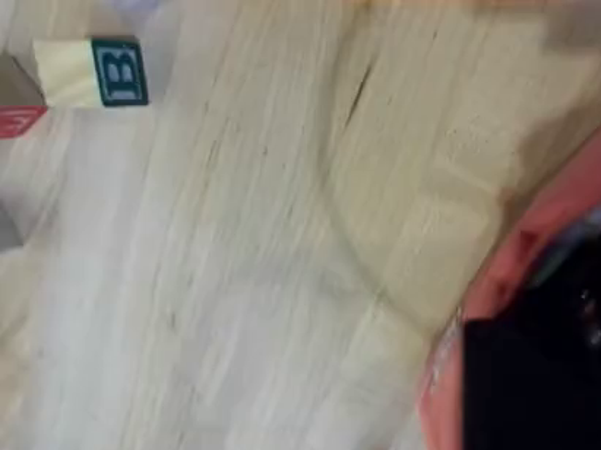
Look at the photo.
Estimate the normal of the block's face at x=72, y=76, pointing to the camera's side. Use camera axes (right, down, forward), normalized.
(-0.47, 0.30, -0.83)
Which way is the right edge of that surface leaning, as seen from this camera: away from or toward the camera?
toward
